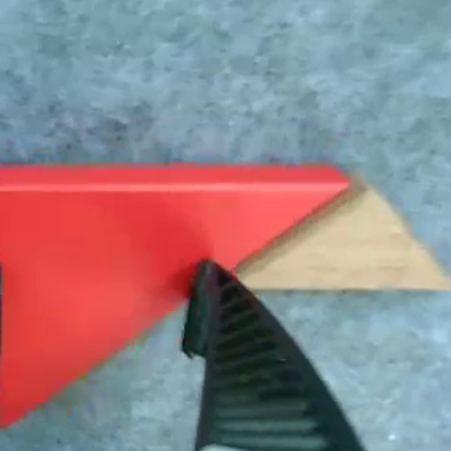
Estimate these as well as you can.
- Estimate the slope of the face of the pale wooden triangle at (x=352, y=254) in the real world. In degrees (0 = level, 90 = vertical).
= 3 degrees
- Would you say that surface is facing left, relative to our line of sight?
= No
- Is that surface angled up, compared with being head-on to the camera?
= No
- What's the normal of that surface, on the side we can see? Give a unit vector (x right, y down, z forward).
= x=0.23, y=0.57, z=-0.79
